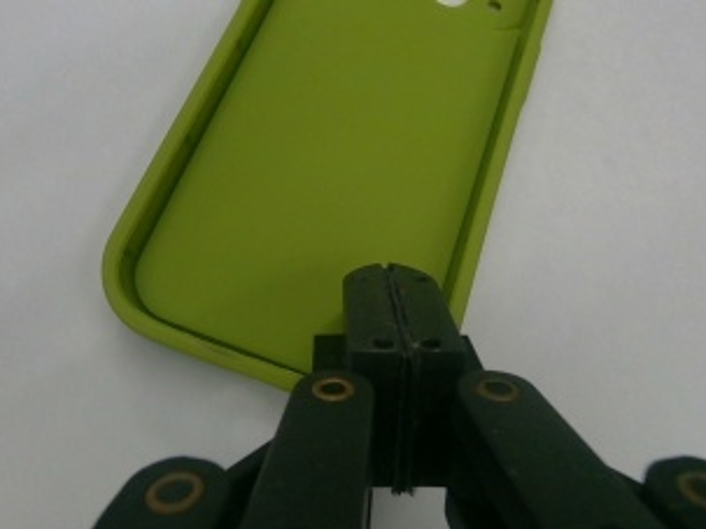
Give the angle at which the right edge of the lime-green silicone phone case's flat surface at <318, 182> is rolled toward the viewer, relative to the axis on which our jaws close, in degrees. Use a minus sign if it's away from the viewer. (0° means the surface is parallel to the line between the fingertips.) -6
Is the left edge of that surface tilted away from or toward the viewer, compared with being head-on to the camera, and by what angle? Toward the viewer by 4 deg.
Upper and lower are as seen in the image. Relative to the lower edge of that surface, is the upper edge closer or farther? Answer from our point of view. Farther.
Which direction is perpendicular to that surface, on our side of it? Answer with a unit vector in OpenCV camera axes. [0.13, -0.30, -0.94]
